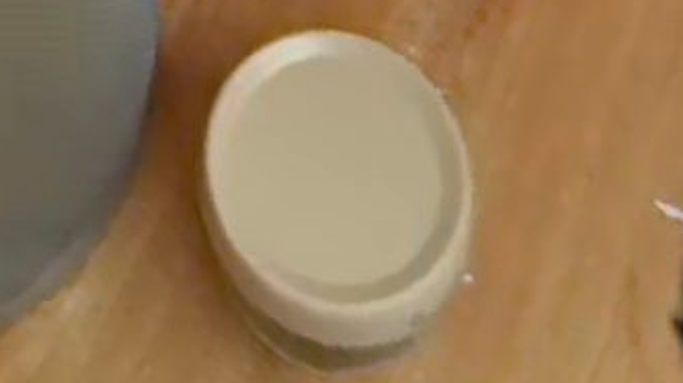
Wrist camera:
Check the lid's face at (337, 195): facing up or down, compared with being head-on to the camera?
up
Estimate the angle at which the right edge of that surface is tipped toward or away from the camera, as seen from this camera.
away by 2 degrees
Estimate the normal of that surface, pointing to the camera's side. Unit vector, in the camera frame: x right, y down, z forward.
(0.03, -0.33, -0.94)
